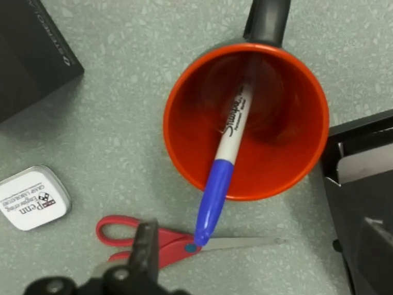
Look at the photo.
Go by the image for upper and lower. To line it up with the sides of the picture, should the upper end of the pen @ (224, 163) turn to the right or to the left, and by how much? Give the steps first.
Ends: upper (250, 76); lower (199, 246)
Result: turn it 17° left

